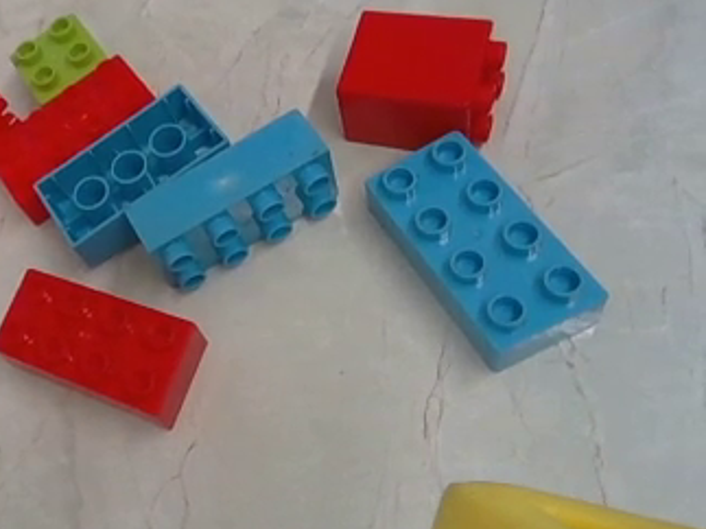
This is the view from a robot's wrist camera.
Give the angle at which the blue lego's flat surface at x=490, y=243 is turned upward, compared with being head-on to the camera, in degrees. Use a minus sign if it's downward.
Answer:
23
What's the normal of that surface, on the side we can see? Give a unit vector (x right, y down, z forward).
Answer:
x=-0.11, y=-0.37, z=-0.92
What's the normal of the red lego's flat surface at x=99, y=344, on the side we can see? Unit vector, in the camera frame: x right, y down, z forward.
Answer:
x=-0.07, y=-0.37, z=-0.93
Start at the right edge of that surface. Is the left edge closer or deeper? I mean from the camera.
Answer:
deeper
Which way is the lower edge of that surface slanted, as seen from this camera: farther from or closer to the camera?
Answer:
closer
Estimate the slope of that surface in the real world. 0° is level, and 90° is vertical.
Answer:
1°
